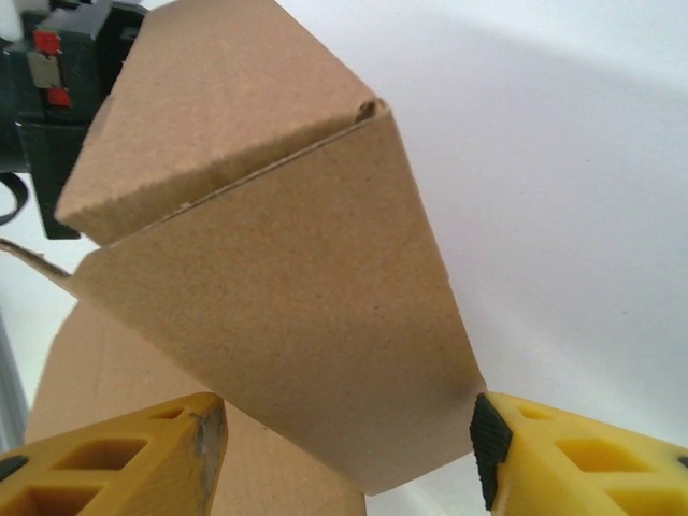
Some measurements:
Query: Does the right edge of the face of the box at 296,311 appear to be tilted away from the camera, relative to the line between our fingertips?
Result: Yes.
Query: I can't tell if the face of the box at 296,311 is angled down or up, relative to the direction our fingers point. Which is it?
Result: Down.
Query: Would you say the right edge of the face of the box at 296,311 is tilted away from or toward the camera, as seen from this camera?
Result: Away.
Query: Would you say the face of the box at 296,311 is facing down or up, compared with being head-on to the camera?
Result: Down.
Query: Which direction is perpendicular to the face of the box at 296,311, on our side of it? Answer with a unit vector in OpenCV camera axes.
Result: [0.18, 0.64, -0.75]
